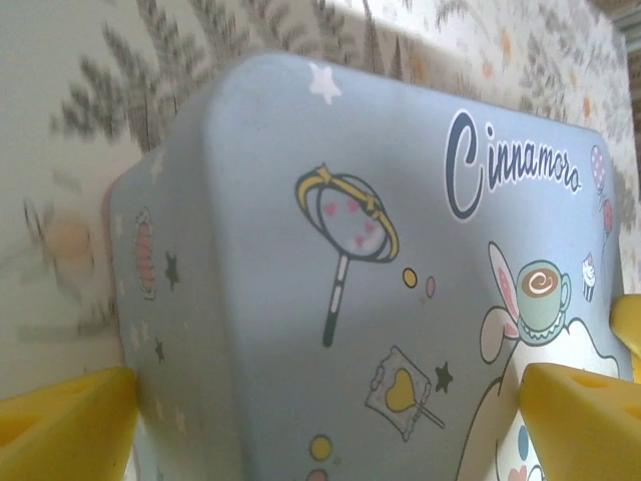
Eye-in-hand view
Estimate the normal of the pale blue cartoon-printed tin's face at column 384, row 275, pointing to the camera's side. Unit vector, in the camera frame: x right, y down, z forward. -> x=0.59, y=-0.01, z=-0.80
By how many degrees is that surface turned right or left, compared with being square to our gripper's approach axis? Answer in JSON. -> {"direction": "right", "degrees": 41}
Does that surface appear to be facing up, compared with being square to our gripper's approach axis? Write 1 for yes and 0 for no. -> 1
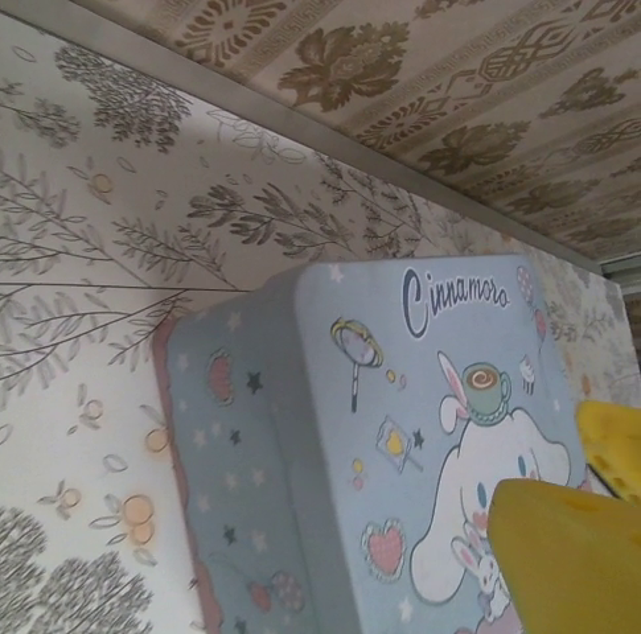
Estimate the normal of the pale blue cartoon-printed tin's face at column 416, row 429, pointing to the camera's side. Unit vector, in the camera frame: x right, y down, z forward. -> x=0.74, y=-0.19, z=-0.64
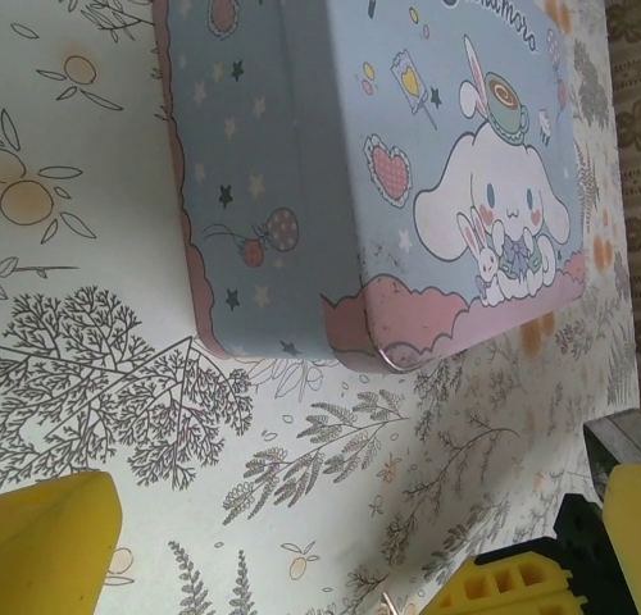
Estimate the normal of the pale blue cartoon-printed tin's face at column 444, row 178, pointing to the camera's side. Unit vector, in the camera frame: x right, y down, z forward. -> x=0.71, y=-0.04, z=-0.70
